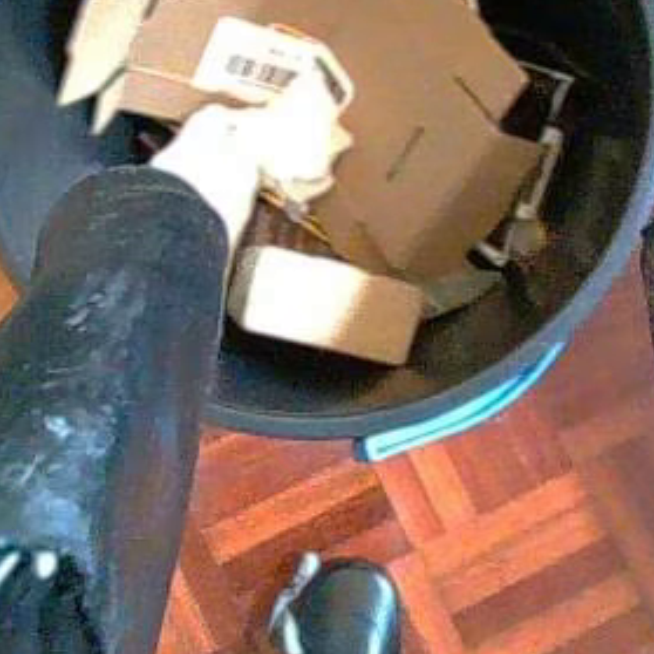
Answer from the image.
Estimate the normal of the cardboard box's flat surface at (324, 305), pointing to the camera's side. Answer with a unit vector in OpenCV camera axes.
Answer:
(0.07, -0.06, -1.00)
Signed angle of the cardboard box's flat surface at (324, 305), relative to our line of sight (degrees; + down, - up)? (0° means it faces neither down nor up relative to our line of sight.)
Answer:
-5
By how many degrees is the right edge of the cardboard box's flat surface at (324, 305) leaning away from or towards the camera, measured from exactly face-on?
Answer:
4 deg away
